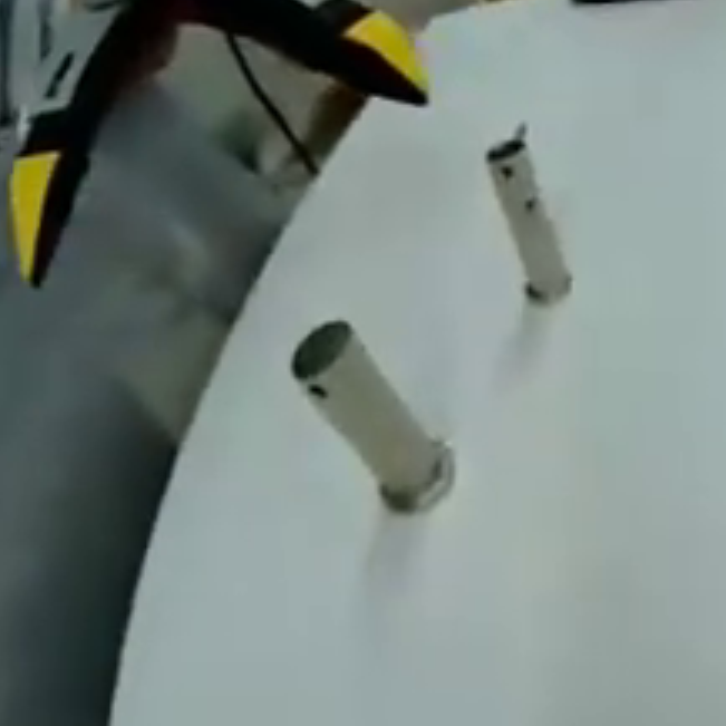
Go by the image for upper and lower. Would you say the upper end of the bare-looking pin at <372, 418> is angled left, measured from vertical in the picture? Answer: yes
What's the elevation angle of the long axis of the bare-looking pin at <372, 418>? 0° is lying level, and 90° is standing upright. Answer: 89 degrees
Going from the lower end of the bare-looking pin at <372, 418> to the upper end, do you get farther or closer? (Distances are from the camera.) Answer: closer
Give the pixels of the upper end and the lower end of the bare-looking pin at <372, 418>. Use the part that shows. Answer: <310, 334> and <437, 499>
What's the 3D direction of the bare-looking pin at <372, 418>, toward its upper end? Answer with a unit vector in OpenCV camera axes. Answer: x=-0.47, y=-0.63, z=-0.62
